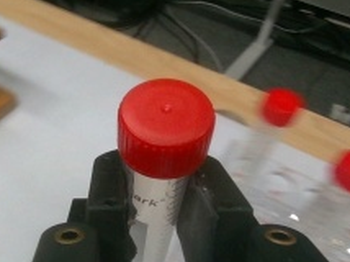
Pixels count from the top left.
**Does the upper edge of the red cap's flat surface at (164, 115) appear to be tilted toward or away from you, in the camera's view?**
away

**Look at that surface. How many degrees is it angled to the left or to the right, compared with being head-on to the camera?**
0°

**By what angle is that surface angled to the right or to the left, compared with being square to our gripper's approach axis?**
left by 9°

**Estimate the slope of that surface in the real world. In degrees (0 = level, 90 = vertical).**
21°

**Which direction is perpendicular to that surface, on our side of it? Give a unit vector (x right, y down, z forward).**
x=0.03, y=-0.45, z=-0.89

